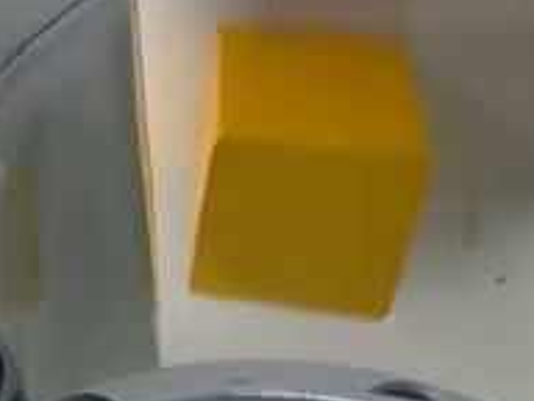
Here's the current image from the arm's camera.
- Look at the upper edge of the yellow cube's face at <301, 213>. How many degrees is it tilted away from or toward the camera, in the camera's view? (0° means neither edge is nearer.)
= 38 degrees toward
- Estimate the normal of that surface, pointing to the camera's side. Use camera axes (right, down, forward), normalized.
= (0.01, 0.60, -0.80)
